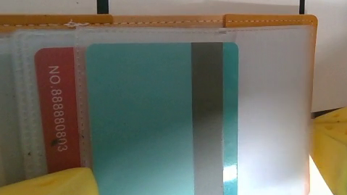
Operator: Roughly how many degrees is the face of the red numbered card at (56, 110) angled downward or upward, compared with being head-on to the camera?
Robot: 14 degrees downward
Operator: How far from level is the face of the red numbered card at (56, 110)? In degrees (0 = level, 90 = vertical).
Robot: 11 degrees
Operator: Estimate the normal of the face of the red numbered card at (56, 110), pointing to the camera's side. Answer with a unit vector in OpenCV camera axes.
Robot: [0.19, 0.21, -0.96]
